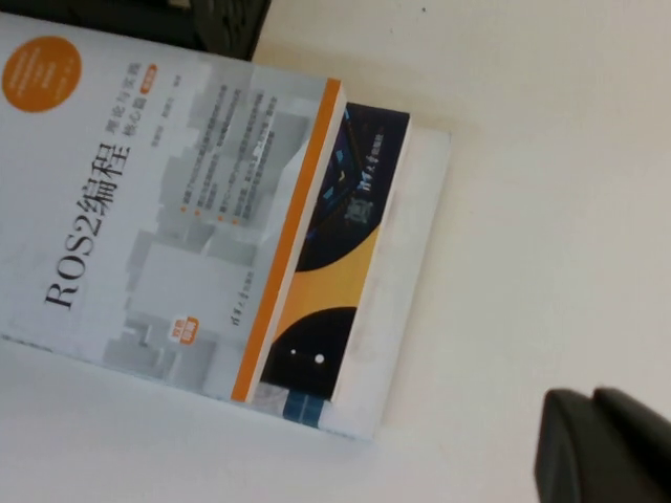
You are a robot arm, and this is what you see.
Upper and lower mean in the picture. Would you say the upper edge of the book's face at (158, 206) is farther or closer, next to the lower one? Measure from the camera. Farther
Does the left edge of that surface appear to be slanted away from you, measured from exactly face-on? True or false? True
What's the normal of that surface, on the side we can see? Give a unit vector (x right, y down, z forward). (-0.11, -0.24, -0.96)
